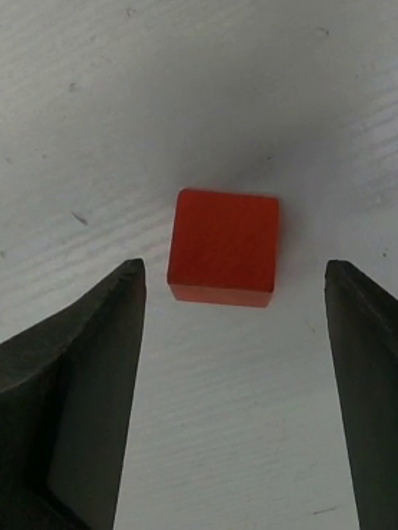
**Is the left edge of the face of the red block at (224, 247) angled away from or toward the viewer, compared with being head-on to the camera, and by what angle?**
2 degrees away from the viewer

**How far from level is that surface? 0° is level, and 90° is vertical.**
33 degrees

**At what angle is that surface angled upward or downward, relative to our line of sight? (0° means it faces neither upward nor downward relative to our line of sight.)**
3 degrees upward

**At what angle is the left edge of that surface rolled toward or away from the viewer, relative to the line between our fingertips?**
0 degrees

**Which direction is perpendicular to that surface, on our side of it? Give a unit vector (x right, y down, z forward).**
x=-0.09, y=-0.02, z=-1.00

